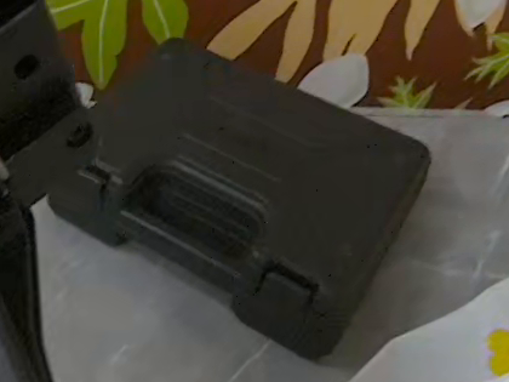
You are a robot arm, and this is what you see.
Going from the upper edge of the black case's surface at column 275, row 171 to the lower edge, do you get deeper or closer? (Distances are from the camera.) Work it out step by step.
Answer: Normal (right, down, forward): x=0.21, y=-0.73, z=-0.66
Result: closer
